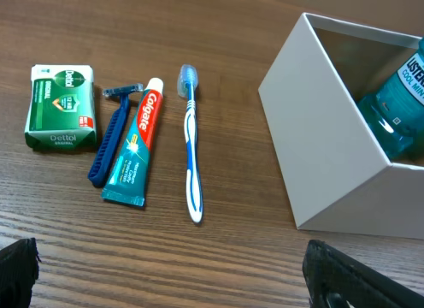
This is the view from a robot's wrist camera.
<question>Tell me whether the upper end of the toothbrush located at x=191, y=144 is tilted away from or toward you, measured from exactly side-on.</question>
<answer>away from me</answer>
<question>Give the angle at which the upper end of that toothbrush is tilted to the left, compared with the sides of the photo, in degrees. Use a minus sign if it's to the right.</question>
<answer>3</answer>
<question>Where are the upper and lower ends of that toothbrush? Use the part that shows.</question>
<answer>x=187, y=64 and x=195, y=223</answer>
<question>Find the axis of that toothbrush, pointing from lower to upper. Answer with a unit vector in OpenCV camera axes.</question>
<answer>x=-0.08, y=-0.84, z=0.54</answer>
